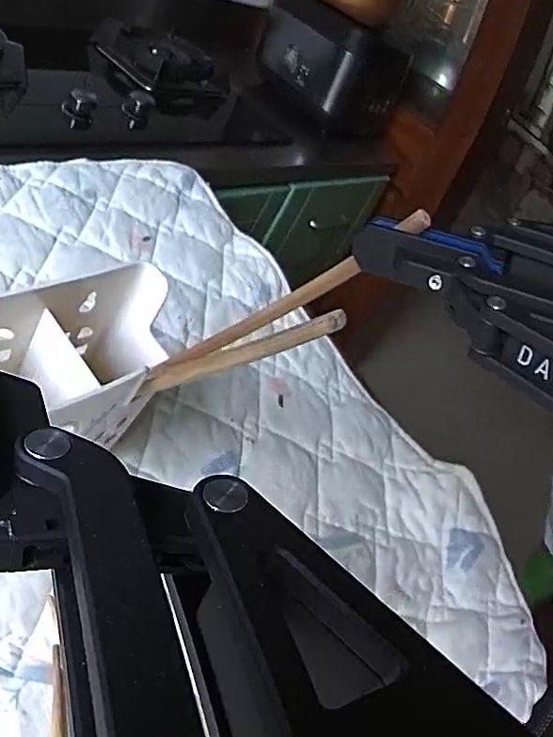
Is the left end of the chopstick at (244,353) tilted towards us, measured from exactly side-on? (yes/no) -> No
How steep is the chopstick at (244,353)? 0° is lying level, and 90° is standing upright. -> 62 degrees
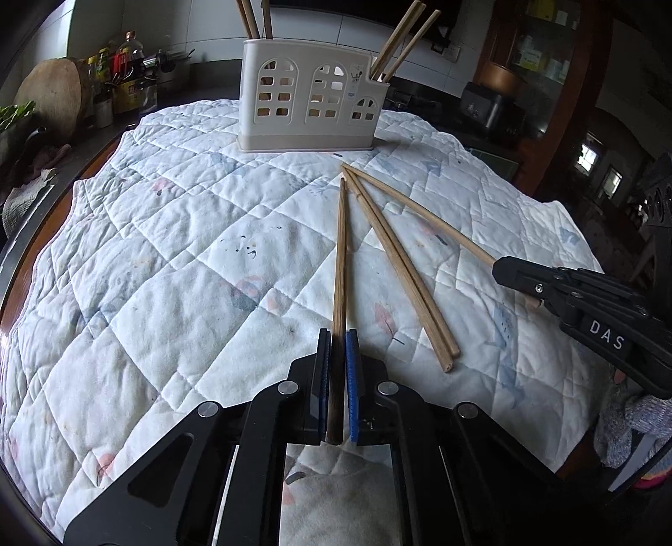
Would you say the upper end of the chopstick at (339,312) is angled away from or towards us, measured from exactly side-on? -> Away
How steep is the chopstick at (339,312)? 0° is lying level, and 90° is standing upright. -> 1 degree
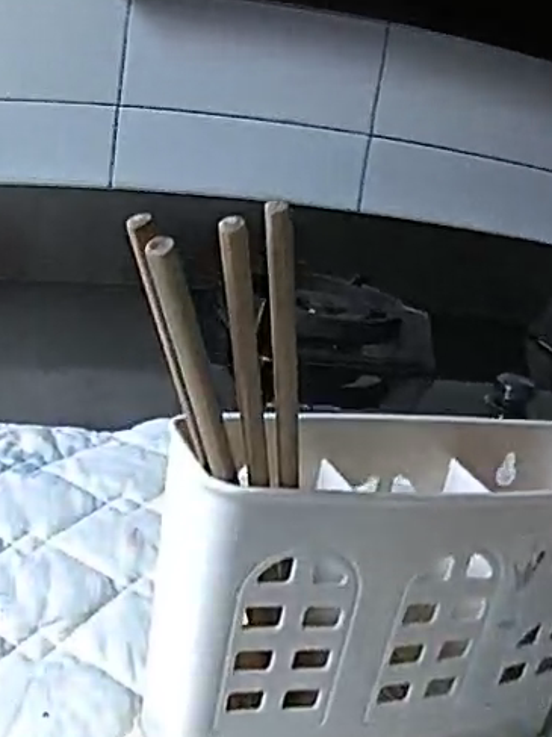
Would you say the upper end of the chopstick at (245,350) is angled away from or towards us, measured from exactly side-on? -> Towards
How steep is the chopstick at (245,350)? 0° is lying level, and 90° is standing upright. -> 65 degrees
